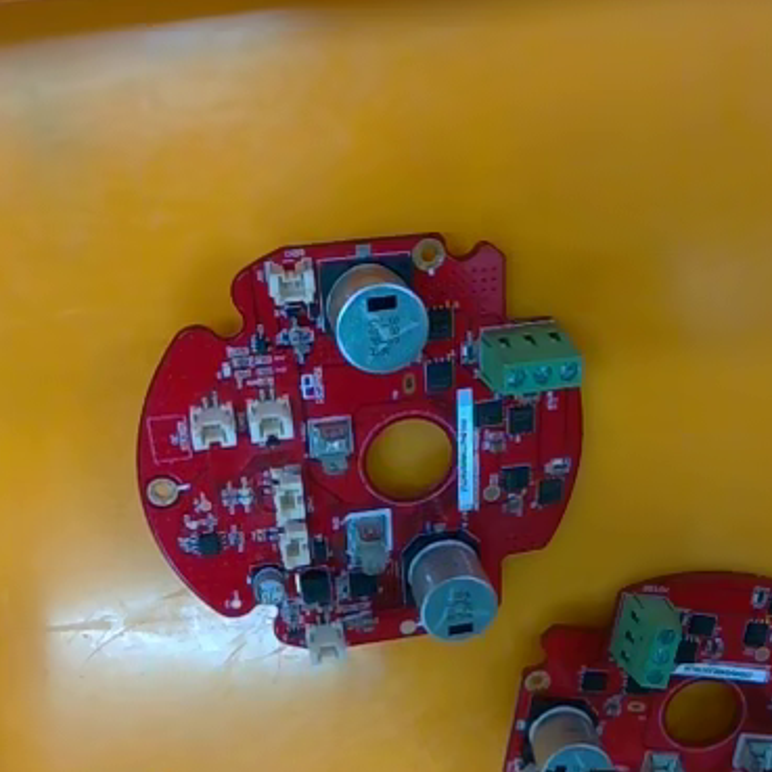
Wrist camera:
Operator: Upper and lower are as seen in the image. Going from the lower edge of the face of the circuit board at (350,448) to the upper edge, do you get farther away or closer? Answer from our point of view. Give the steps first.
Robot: Normal (right, down, forward): [0.20, 0.37, -0.91]
Result: Closer
